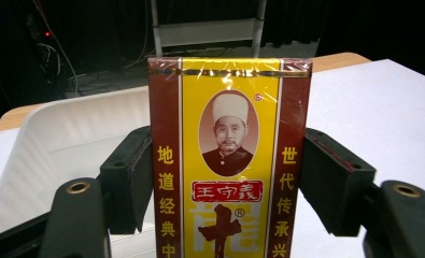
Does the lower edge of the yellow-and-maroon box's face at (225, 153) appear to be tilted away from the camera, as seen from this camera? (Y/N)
Y
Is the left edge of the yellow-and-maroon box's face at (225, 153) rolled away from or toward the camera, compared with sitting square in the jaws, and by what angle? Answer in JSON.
{"direction": "none", "degrees": 0}
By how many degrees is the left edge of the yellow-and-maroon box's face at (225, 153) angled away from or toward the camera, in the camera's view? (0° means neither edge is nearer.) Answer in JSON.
{"direction": "toward", "degrees": 6}
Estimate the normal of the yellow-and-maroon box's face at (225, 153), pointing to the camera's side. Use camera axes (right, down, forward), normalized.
[0.05, 0.20, -0.98]
